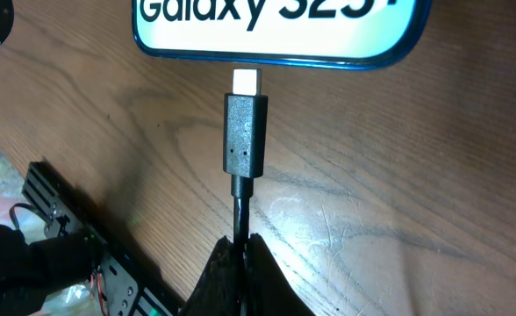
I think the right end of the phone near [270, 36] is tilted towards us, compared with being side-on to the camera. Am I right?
yes
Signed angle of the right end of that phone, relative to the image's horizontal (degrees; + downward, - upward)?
2
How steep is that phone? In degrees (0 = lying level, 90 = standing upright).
3 degrees
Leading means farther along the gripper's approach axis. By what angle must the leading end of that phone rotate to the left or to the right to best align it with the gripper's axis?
turn it 61 degrees to the right
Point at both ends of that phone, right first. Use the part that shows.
[421, 41] and [133, 33]
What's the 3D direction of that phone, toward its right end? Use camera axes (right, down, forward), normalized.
[0.91, 0.21, -0.37]
